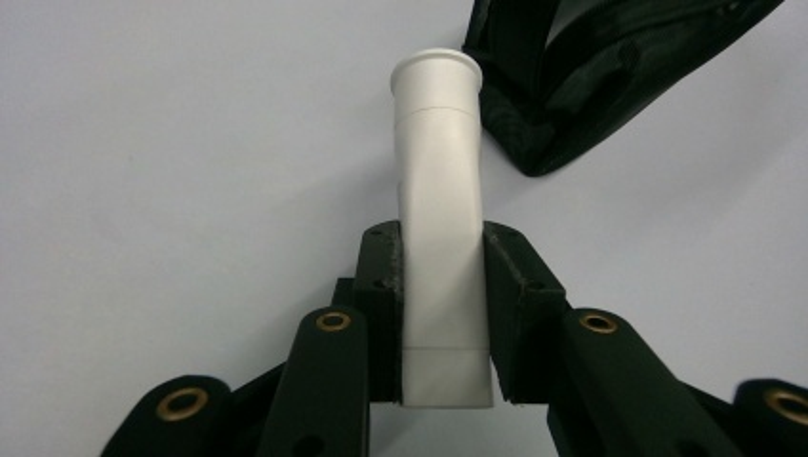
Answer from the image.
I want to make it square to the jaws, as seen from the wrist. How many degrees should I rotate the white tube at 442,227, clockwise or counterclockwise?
0 deg
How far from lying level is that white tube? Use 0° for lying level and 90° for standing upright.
11 deg
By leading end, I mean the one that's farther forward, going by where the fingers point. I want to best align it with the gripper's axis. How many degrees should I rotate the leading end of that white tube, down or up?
turn it 53 deg down
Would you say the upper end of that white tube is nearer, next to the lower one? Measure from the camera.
no
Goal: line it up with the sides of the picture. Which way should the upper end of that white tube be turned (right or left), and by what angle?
turn it 2 deg right
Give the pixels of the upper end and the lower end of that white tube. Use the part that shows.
437,48 and 447,406
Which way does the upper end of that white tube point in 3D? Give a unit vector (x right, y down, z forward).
x=0.00, y=-0.94, z=0.33
